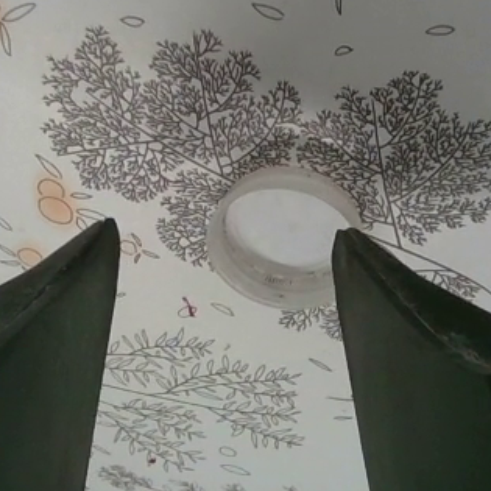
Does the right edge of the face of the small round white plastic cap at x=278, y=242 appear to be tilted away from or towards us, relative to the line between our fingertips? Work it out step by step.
Normal (right, down, forward): (-0.18, 0.63, -0.76)
Line between the fingertips: (1.00, 0.00, 0.02)
Result: Towards us.
